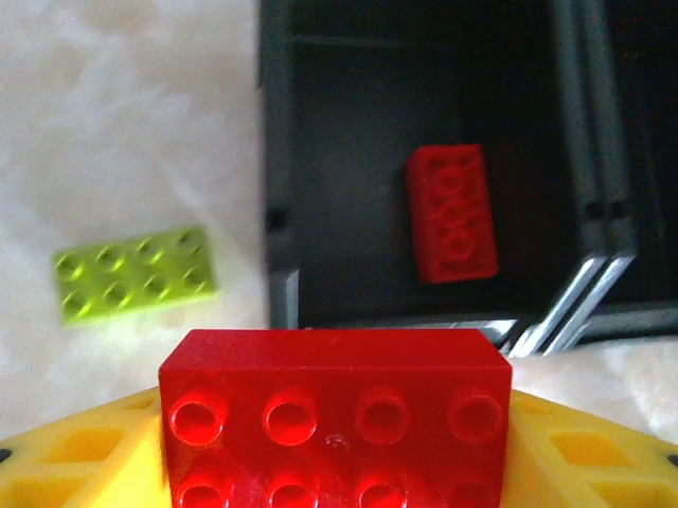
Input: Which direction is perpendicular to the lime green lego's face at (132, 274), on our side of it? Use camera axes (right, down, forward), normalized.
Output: [0.19, -0.07, -0.98]
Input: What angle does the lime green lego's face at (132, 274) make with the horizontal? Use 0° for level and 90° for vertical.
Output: 3°.
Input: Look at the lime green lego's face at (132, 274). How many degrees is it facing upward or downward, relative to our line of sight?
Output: 2° up.
